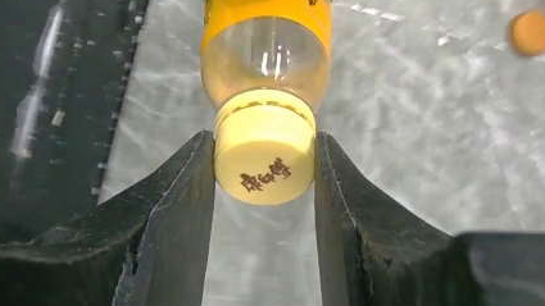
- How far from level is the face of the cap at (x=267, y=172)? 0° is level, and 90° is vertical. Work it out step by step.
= Normal (right, down, forward): (0.02, 0.60, -0.80)
Up: (0.13, 0.10, -0.99)
Result: 32°
